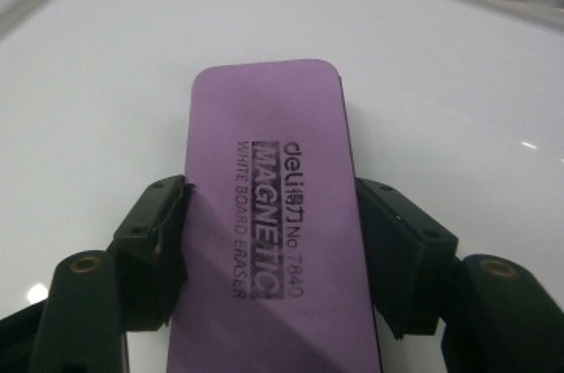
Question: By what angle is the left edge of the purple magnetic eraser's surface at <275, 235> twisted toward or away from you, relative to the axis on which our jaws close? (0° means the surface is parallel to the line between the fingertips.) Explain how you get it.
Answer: Normal (right, down, forward): [0.02, -0.38, -0.93]
Line between the fingertips: [0.99, 0.01, 0.15]
Result: Away from me by 7 deg.

